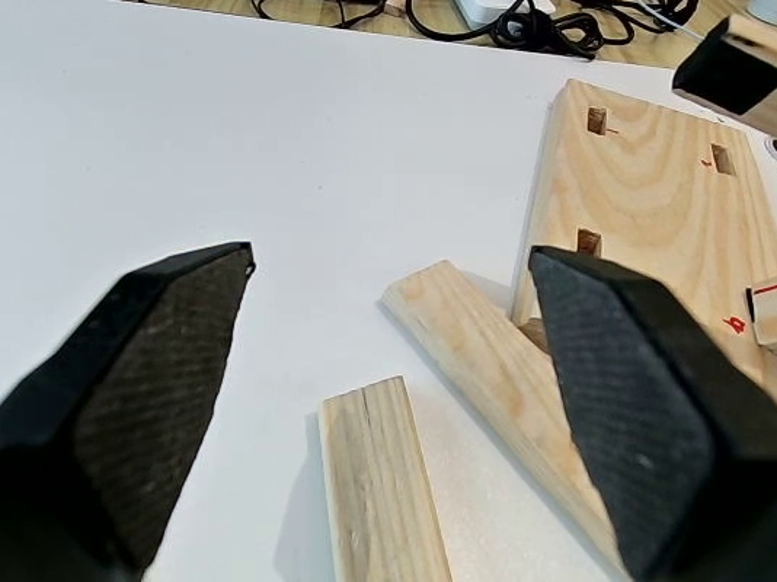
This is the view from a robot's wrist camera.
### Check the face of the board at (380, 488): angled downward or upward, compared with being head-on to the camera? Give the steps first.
Normal (right, down, forward): (0.12, -0.54, -0.83)
Result: up

